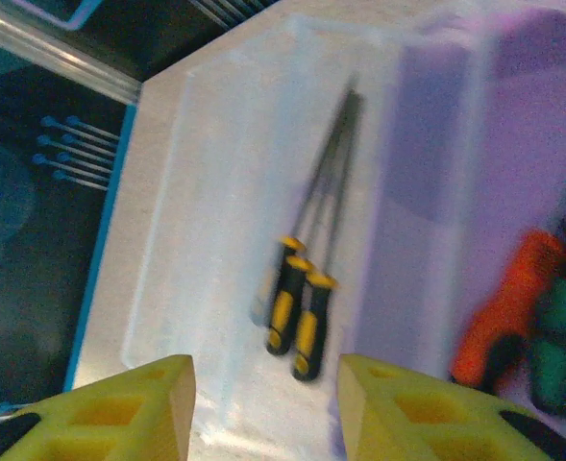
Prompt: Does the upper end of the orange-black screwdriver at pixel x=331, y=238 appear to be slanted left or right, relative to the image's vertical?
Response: right

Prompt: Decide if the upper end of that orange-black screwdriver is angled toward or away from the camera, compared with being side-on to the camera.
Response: away from the camera

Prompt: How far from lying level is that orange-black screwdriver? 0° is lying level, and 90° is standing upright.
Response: 5 degrees

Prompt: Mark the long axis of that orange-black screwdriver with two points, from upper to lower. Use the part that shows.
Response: x=359, y=93 and x=303, y=381

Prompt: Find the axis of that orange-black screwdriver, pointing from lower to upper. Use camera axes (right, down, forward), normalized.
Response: (0.21, -0.95, 0.22)

